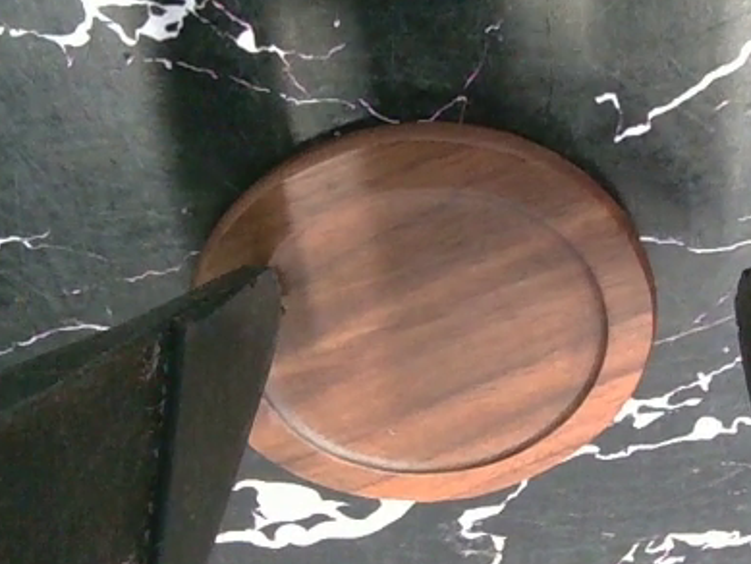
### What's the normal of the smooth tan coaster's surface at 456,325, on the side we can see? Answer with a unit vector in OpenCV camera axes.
x=-0.11, y=0.52, z=-0.85

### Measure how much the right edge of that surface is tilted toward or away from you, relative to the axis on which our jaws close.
Away by 3 deg

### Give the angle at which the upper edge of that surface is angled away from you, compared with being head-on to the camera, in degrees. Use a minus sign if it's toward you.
-34

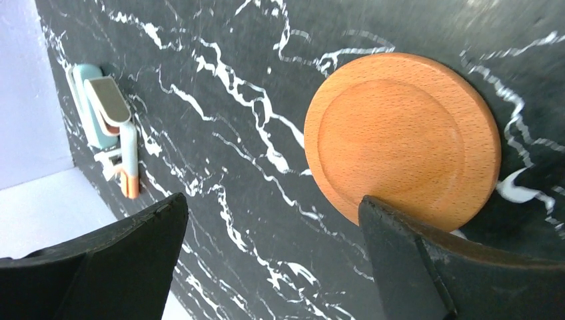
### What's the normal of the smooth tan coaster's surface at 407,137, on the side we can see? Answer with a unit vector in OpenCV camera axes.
x=-0.64, y=0.30, z=-0.71

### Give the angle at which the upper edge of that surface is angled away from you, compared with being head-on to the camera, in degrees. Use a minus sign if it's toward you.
-14

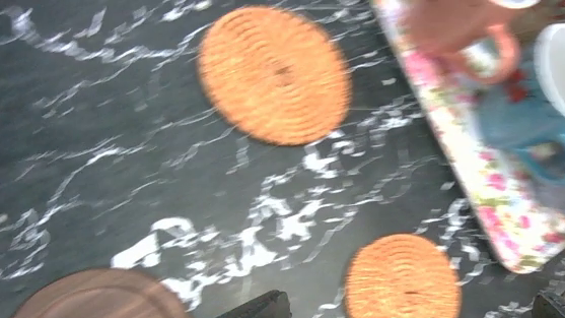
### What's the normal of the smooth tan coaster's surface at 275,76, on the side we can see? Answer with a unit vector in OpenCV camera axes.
x=0.21, y=-0.33, z=-0.92

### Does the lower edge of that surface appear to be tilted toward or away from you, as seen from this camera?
Toward

